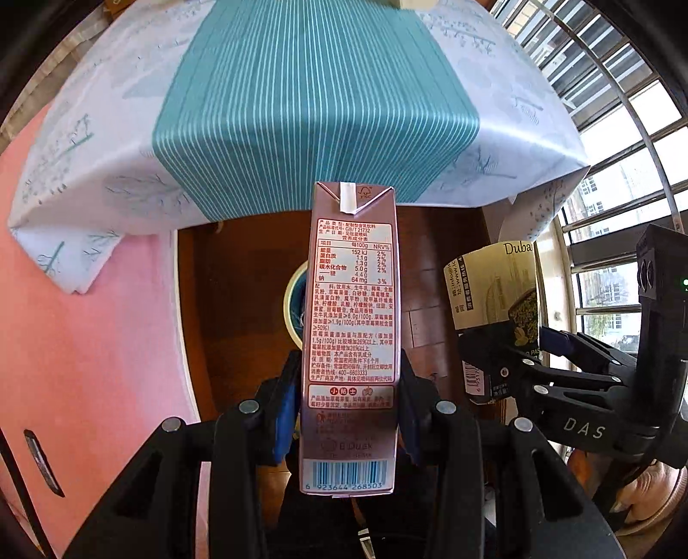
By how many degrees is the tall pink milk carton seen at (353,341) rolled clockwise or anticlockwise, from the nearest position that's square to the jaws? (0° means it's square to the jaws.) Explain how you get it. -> Ends: upper (356,182); lower (347,497)
Axis, lower to upper (right, down, forward): x=0.03, y=-0.96, z=0.28
Fingers: x=-0.01, y=-0.22, z=0.97
Result: 2 deg clockwise.
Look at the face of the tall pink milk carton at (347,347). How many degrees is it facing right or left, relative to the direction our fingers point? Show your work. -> Normal (right, down, forward): x=0.08, y=-0.28, z=-0.96
Fingers: x=-0.01, y=-0.22, z=0.97
Result: 4 deg right.
